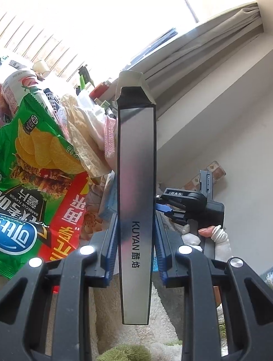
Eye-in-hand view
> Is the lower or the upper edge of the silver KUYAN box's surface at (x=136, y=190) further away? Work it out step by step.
Normal (right, down, forward): (0.01, 0.14, -0.99)
Result: Lower
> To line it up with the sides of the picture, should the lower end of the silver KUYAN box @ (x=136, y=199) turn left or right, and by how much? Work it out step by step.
Ends: lower (x=136, y=325); upper (x=137, y=71)
Result: 0 degrees
